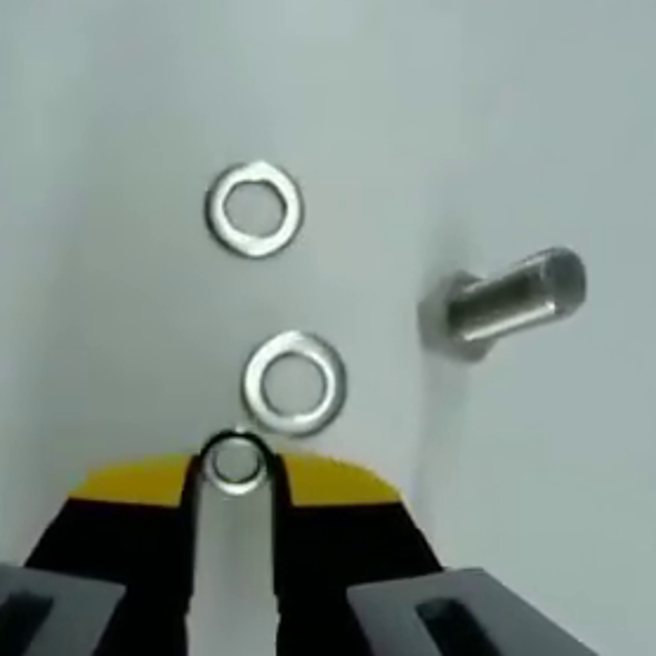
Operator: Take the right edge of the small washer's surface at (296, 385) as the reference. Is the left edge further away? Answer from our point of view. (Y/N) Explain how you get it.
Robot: Normal (right, down, forward): [0.23, -0.13, -0.96]
Result: N
